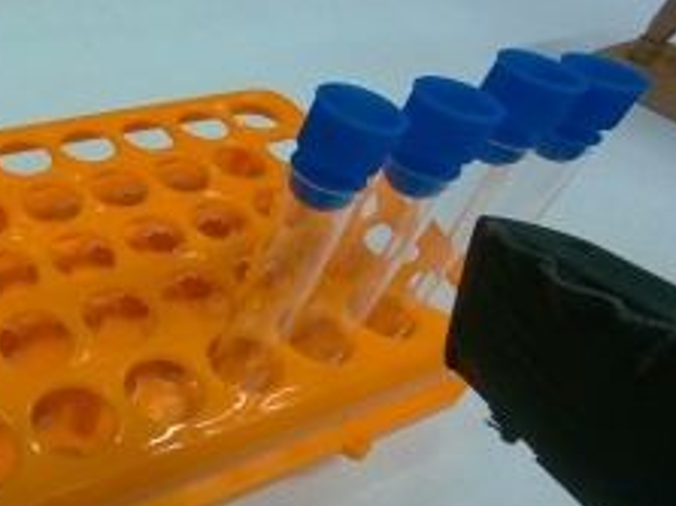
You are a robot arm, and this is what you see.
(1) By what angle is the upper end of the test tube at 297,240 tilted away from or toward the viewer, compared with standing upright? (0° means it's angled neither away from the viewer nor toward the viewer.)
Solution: Toward the viewer by 4°
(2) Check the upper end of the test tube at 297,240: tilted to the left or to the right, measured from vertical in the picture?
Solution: To the right
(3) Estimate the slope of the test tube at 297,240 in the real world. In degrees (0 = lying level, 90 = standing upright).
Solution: 86°
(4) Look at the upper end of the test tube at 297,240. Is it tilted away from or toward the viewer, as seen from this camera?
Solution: Toward the viewer
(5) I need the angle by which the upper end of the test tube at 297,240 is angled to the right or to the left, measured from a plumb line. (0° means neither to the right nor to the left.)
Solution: 0°
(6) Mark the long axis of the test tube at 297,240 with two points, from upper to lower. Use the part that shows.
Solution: 365,89 and 232,384
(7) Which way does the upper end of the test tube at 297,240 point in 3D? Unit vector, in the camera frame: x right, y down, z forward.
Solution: [0.33, -0.65, -0.68]
